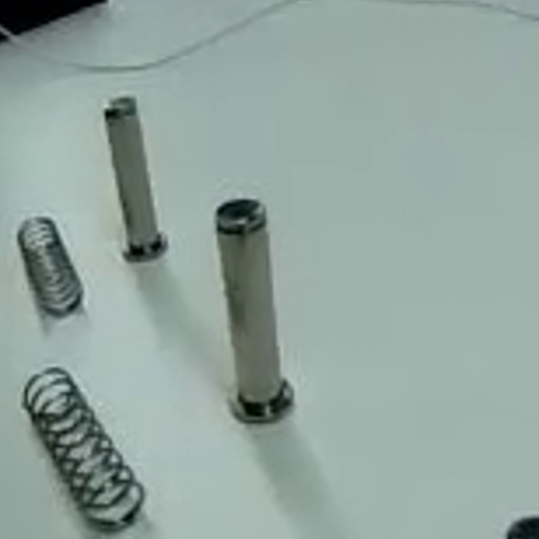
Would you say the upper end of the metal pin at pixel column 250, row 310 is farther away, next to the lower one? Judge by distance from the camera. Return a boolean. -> False
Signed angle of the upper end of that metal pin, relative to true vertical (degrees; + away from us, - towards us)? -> -1
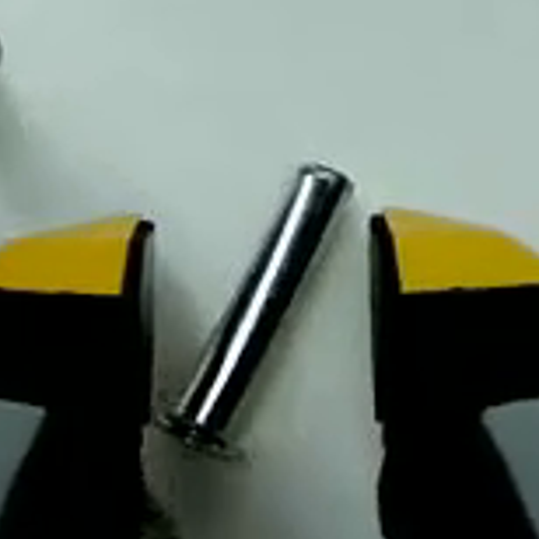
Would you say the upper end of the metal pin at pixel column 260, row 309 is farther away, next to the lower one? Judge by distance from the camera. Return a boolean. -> True
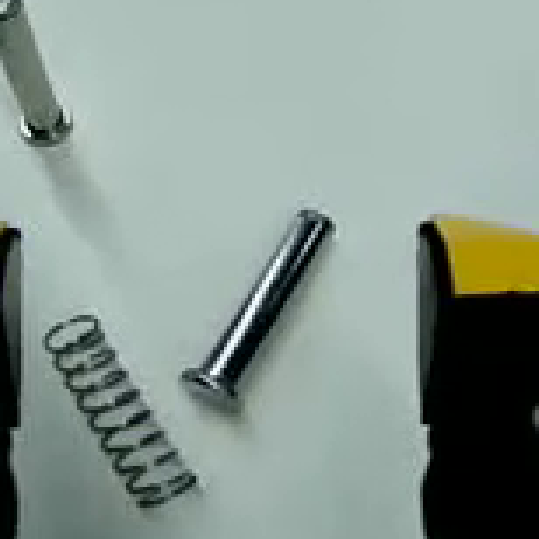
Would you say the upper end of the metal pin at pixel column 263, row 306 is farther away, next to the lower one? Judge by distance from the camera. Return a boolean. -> True
